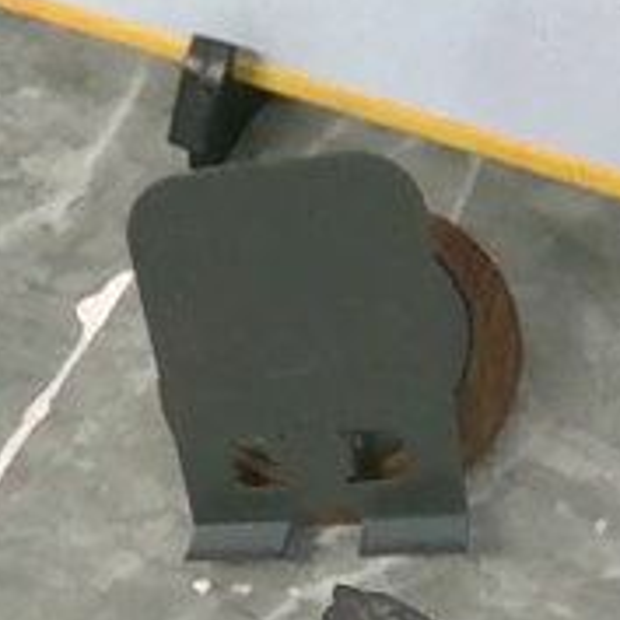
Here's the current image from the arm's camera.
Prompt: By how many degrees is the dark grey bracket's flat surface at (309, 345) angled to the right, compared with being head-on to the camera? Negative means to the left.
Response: -8

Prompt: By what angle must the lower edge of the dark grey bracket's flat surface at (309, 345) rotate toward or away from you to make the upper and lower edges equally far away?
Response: Turn it 30° toward me

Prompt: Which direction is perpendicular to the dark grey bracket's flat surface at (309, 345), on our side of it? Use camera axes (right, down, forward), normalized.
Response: (-0.12, 0.47, -0.87)

